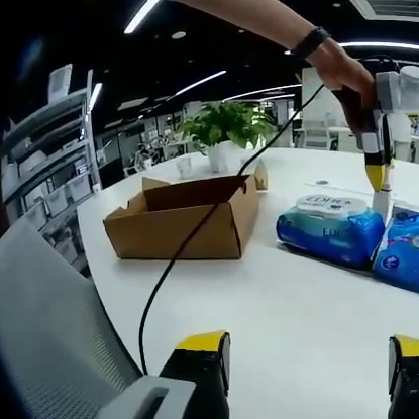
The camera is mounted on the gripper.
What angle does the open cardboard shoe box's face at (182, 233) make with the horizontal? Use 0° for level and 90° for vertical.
90 deg

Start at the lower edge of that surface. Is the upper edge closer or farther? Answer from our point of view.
closer

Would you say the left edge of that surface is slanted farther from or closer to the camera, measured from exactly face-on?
farther

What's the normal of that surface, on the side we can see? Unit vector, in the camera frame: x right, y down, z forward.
[-0.35, 0.41, -0.84]

